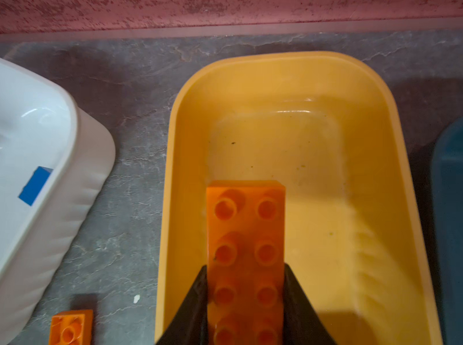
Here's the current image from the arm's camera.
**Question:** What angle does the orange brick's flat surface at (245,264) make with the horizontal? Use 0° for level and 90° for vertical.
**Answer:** 15 degrees

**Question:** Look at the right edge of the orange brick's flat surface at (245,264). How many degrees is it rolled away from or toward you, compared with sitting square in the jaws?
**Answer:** Away by 1 degree

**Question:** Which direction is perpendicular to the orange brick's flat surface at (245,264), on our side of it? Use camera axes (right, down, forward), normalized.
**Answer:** (-0.02, 0.03, -1.00)

